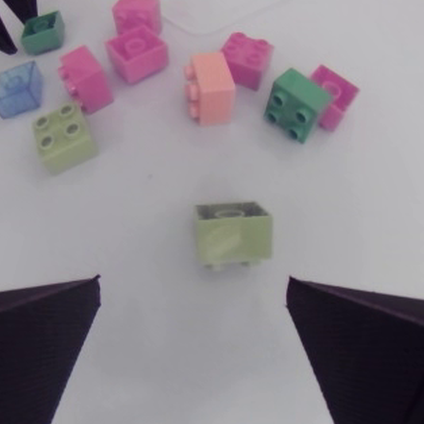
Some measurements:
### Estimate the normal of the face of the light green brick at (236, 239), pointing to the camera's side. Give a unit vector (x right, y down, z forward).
[0.07, 0.10, -0.99]

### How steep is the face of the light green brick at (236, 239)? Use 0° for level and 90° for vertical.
26°

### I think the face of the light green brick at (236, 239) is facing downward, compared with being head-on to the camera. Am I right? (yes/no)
yes

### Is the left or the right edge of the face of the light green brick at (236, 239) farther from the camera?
right

